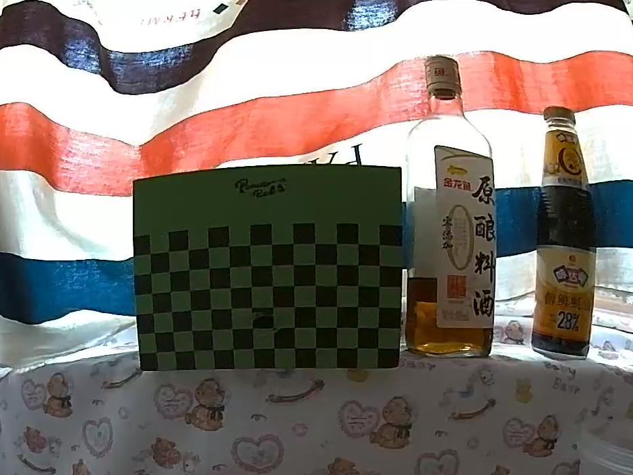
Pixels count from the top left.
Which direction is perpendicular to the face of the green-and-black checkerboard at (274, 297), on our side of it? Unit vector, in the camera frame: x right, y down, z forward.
x=0.02, y=-0.07, z=-1.00
